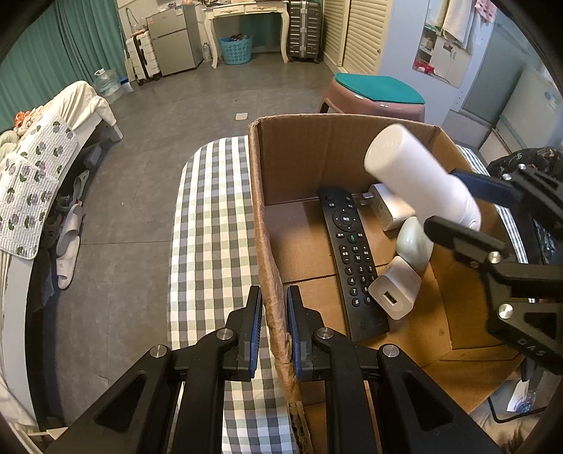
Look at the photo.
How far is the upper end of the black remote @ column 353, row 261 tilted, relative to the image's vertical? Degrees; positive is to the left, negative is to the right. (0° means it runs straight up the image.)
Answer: 12
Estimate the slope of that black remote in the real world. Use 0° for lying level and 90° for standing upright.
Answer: 1 degree
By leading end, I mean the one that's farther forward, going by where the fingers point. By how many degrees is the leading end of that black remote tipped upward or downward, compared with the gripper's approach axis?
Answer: upward by 50 degrees
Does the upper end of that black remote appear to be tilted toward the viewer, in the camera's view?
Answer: no
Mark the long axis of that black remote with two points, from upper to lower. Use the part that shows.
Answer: column 333, row 184 and column 365, row 339
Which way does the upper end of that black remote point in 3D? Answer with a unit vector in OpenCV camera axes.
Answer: (-0.10, -0.88, 0.46)
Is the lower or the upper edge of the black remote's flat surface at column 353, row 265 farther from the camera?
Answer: the upper edge
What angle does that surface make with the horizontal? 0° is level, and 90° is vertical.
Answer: 1 degree
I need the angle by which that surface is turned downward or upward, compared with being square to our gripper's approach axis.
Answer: upward by 40 degrees
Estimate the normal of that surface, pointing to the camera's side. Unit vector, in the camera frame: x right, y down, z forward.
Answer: (0.01, -0.46, -0.89)
